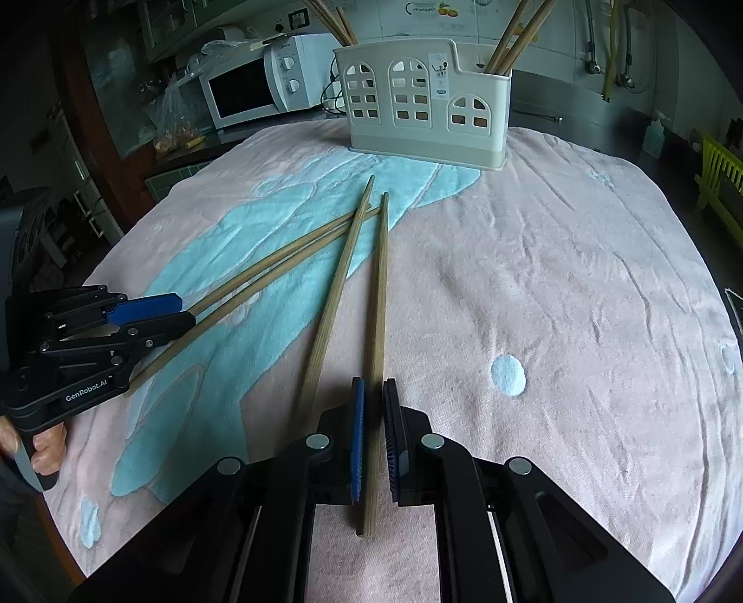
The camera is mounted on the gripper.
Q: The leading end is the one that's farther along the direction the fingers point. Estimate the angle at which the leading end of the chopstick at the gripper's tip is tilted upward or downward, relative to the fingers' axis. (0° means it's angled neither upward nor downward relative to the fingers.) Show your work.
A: Ends: upper (385, 192); lower (367, 537)
Axis, lower to upper (right, down, forward): [0.05, -0.77, 0.64]
Fingers: [0.00, -0.21, 0.98]
Result: 38 degrees up
